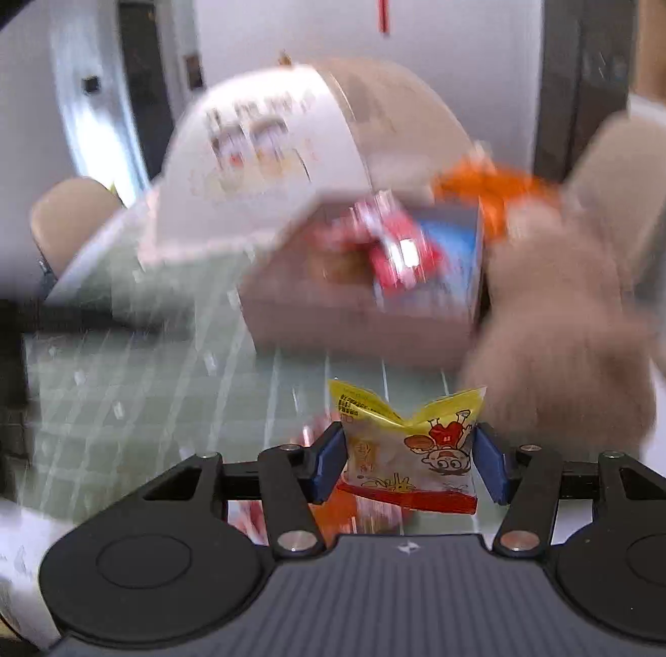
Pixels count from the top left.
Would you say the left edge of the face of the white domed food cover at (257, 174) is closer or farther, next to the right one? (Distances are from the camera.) farther
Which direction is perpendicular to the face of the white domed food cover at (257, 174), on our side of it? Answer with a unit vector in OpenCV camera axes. [-0.18, 0.13, -0.97]
